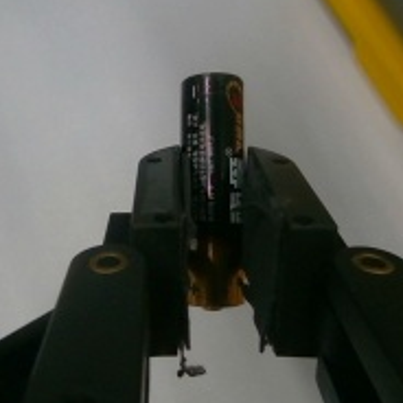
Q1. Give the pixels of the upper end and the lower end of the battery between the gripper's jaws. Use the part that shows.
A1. (213, 73) and (216, 308)

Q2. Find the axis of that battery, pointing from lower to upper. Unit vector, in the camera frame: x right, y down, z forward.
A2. x=-0.01, y=-1.00, z=-0.07

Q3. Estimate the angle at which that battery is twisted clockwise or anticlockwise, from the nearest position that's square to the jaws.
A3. 1 deg anticlockwise

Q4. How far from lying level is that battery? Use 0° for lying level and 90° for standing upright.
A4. 19 deg

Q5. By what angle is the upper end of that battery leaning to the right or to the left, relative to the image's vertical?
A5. 1 deg left

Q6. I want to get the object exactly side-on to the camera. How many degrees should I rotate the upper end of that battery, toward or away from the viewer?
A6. Turn it 3 deg away from the viewer

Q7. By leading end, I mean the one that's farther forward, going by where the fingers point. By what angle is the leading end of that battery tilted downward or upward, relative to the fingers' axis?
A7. 72 deg up

